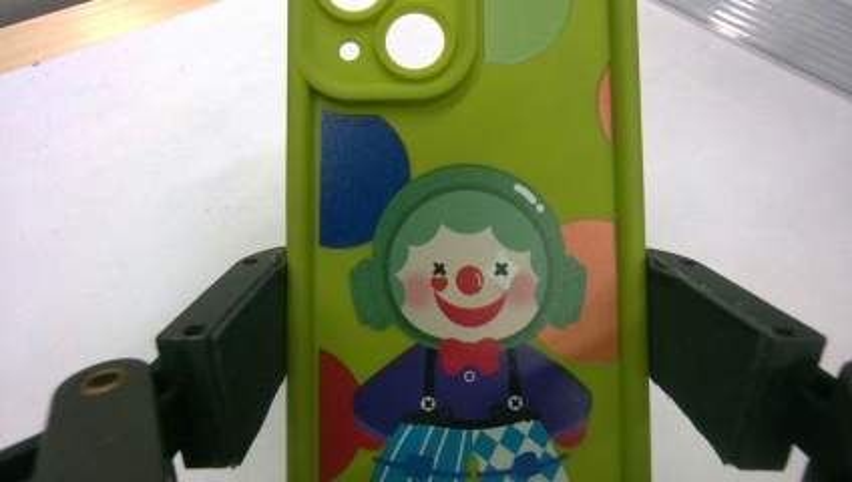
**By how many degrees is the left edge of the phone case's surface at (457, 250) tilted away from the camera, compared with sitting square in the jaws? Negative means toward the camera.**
0

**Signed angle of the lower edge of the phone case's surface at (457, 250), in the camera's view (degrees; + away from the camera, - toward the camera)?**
0

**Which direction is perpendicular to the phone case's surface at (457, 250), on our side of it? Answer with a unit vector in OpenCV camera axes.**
[0.01, -0.02, -1.00]

